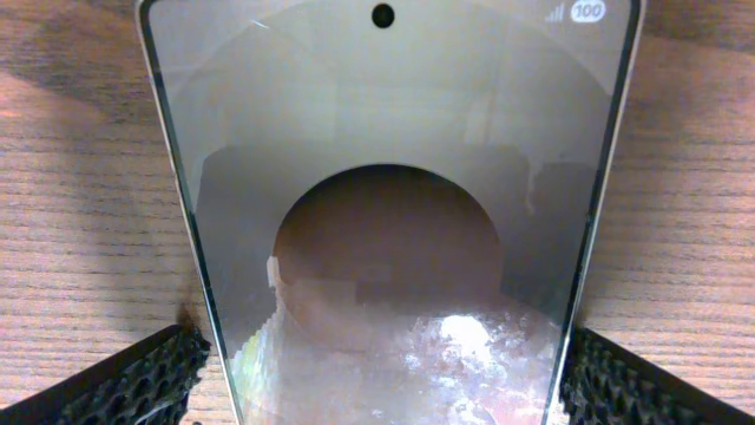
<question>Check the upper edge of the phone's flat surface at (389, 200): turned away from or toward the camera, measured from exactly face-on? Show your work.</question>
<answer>Normal (right, down, forward): (-0.01, 0.39, -0.92)
Result: toward</answer>
